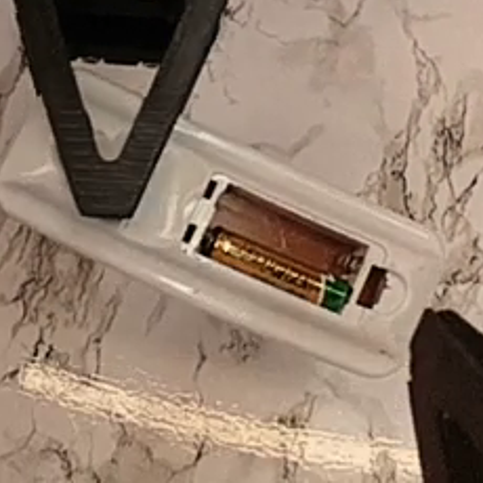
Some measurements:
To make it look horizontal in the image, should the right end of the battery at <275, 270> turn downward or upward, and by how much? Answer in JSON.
{"turn": "up", "degrees": 24}
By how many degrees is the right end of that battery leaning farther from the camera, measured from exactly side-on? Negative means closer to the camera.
10
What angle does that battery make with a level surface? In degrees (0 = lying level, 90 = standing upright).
24 deg
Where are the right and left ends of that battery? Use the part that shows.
<348, 302> and <204, 237>
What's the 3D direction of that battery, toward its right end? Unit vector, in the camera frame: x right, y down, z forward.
[0.89, 0.43, 0.12]
